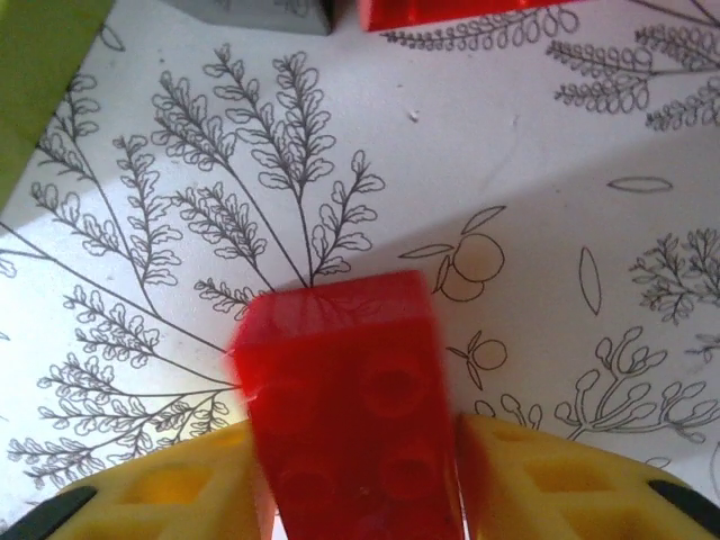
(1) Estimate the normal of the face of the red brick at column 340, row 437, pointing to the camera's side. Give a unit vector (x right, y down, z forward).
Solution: (-0.01, 0.34, -0.94)
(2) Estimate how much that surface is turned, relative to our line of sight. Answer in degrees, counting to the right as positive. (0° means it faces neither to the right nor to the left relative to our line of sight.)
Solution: -4
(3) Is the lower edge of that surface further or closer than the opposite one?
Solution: further
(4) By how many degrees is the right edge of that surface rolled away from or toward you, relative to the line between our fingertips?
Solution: toward by 1°
